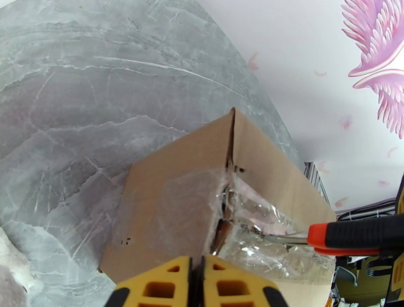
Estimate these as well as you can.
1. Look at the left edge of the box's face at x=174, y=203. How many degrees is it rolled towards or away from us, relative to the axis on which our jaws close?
away by 50°
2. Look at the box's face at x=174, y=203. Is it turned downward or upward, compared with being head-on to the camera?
up
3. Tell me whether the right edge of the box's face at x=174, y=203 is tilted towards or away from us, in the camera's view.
towards
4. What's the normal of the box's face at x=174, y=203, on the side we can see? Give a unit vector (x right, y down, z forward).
(-0.75, -0.45, -0.49)
